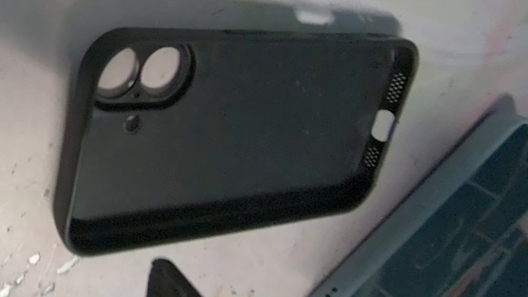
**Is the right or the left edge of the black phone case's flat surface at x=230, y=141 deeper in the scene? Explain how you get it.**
Normal (right, down, forward): x=0.71, y=0.44, z=-0.55
Result: The right edge.

